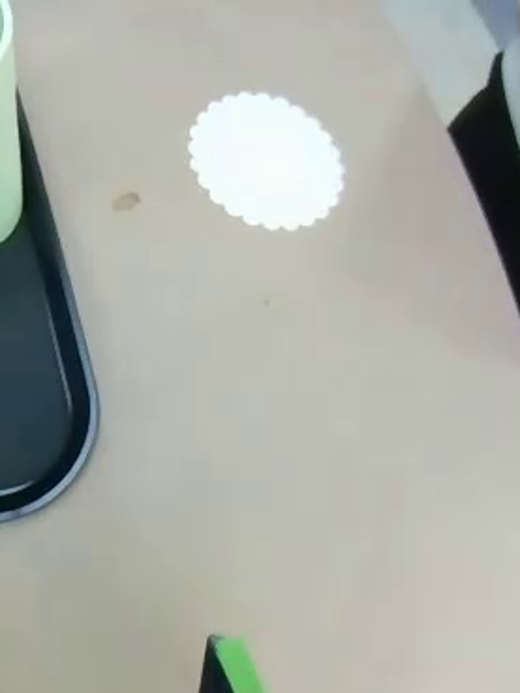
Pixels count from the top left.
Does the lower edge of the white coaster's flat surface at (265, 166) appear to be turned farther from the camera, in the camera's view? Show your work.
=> Normal (right, down, forward): (0.26, -0.25, -0.93)
Result: no
